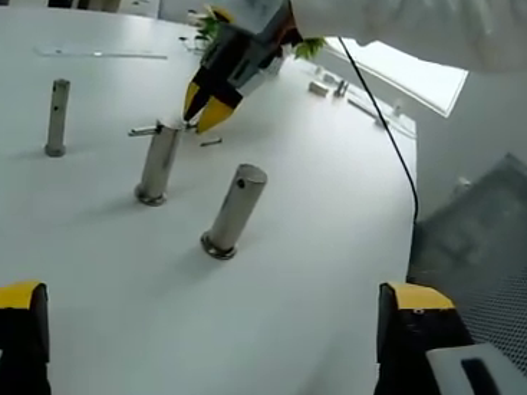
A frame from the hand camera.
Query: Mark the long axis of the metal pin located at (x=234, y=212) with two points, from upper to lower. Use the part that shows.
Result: (x=256, y=167) and (x=212, y=256)
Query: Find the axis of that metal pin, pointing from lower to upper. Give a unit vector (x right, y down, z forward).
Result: (0.39, -0.74, -0.54)
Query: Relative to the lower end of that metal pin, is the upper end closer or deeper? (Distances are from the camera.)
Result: closer
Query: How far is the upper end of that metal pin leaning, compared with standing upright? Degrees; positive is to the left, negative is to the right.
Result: 0
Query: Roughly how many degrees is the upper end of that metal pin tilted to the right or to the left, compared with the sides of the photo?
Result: 26 degrees to the right
